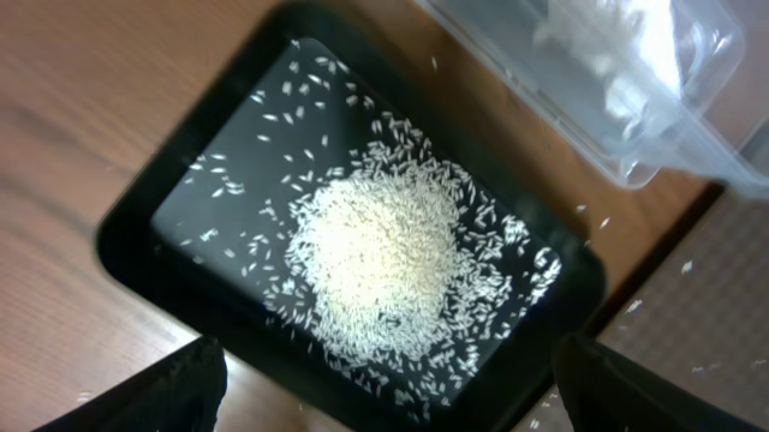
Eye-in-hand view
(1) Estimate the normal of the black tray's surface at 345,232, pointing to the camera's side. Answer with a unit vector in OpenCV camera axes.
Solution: [0.16, 0.16, -0.97]
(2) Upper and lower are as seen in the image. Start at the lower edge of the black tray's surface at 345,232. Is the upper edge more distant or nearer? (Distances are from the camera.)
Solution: Nearer
